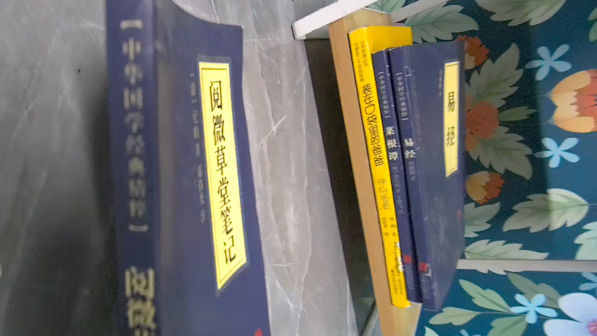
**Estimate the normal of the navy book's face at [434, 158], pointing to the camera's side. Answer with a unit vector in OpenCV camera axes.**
[0.87, -0.04, -0.49]

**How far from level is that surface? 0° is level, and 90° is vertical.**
9 degrees

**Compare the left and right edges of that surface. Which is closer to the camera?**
left

